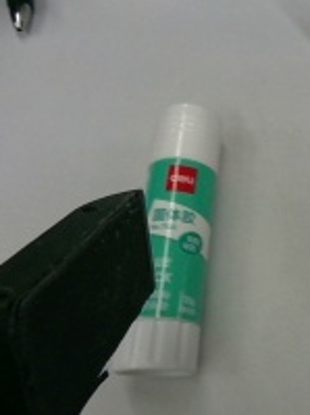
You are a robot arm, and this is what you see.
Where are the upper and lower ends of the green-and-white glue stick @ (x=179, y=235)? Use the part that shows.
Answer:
(x=186, y=103) and (x=172, y=376)
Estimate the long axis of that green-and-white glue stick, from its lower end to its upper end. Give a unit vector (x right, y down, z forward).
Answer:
x=0.06, y=-0.91, z=0.40
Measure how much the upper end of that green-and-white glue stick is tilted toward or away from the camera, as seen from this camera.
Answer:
22 degrees away from the camera
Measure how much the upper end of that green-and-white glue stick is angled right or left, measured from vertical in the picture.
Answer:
3 degrees right
